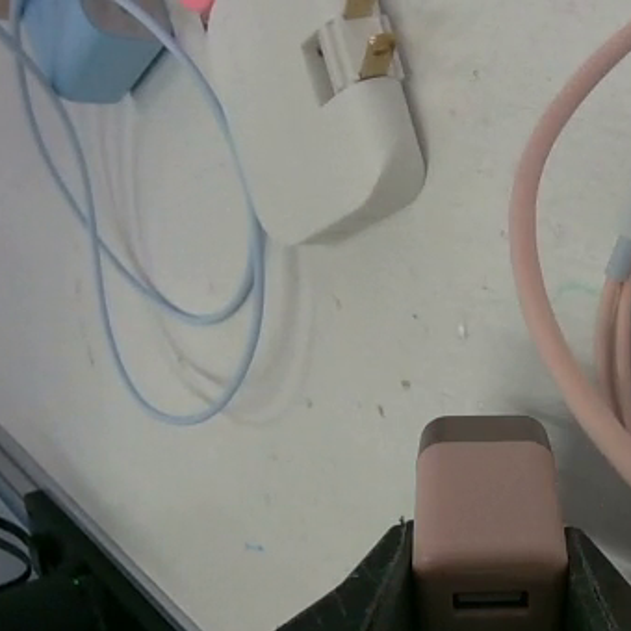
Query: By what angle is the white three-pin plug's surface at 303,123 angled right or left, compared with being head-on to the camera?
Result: Left by 53°
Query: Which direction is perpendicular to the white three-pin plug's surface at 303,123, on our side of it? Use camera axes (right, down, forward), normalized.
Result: x=-0.79, y=0.17, z=-0.59
